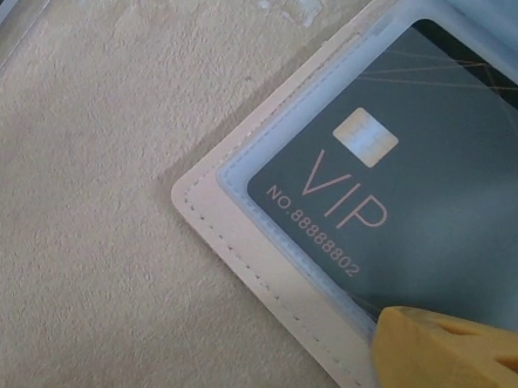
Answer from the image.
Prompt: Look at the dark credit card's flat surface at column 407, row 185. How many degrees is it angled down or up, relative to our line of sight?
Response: up by 7 deg

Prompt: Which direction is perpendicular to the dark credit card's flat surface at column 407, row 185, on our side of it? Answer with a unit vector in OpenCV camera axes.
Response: (-0.03, -0.10, -0.99)

